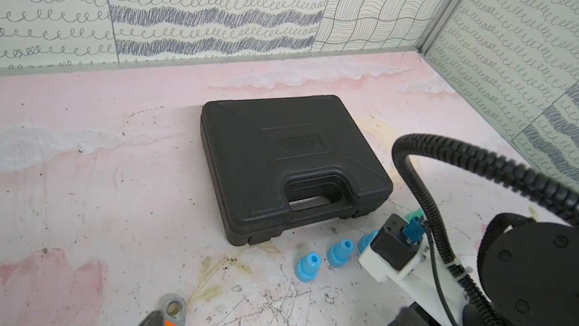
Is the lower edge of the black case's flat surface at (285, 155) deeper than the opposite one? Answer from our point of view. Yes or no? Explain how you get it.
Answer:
Normal (right, down, forward): [0.27, -0.60, -0.75]
Result: no
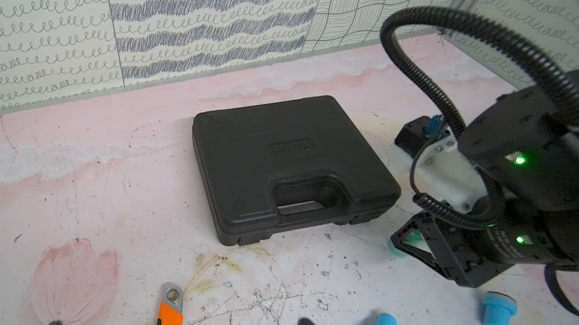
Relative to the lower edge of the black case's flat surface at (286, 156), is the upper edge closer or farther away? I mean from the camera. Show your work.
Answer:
Normal (right, down, forward): [0.27, -0.62, -0.74]
Result: farther away
